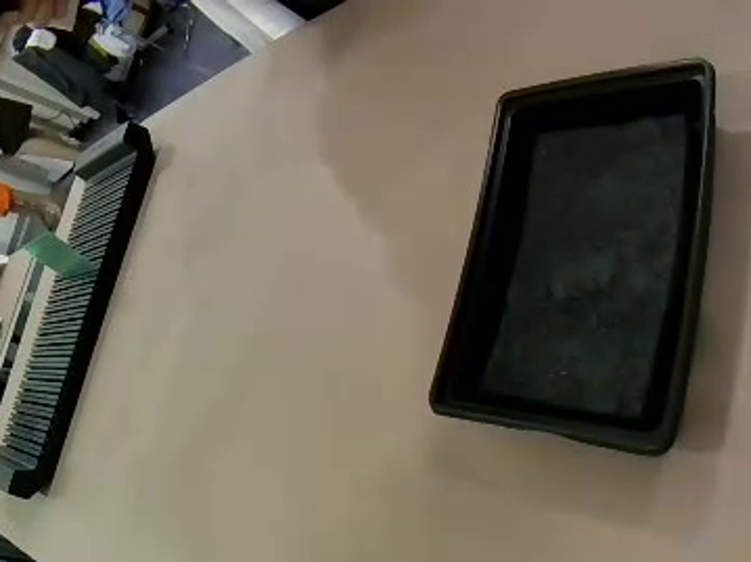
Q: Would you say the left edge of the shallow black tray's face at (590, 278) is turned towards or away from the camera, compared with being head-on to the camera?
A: away
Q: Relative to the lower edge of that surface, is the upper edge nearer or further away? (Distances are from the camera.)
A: further away
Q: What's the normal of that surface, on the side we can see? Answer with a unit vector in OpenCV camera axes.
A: [-0.70, -0.41, -0.58]
